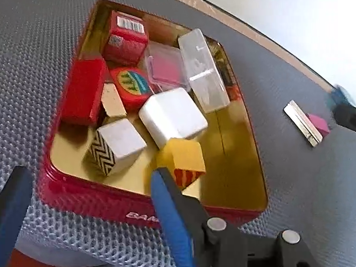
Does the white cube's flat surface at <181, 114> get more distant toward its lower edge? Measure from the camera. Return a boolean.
false
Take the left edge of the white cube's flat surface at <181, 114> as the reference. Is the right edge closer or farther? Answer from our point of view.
farther
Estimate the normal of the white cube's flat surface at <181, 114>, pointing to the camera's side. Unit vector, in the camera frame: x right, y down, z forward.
[0.50, -0.48, -0.72]
